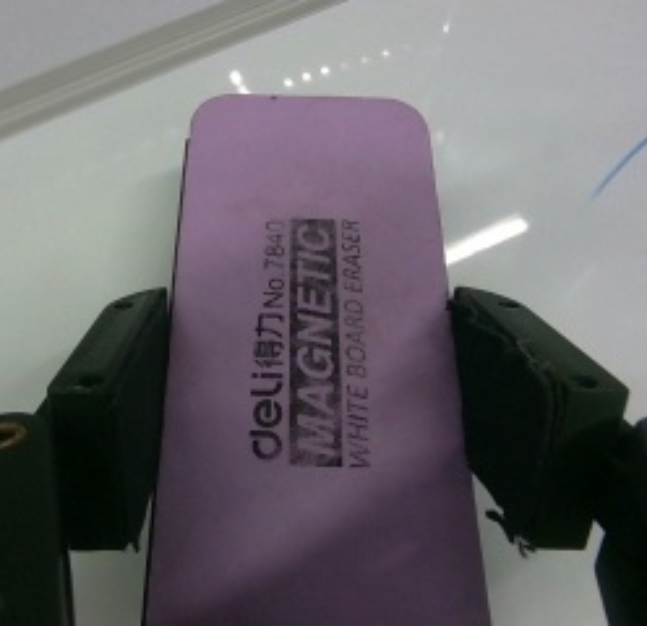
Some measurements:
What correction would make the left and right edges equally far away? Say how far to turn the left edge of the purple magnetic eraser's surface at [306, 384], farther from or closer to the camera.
turn it 6° farther from the camera
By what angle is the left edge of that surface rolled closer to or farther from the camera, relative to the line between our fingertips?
1° closer
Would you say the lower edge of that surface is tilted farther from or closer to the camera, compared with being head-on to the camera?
closer
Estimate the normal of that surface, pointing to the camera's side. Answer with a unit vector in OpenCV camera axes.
[0.12, -0.39, -0.91]
